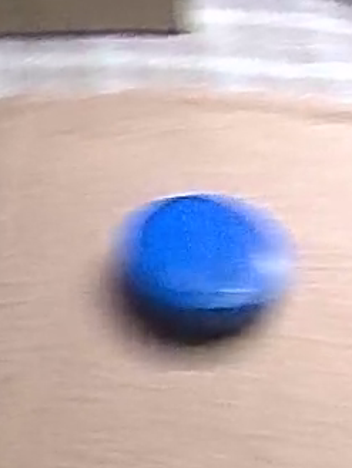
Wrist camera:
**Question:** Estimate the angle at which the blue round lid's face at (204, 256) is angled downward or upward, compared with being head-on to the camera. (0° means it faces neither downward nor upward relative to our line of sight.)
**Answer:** 44 degrees up

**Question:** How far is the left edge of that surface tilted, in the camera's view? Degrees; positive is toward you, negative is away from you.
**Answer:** 3

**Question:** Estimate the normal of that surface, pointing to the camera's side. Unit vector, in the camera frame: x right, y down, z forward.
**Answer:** (0.00, -0.71, -0.71)

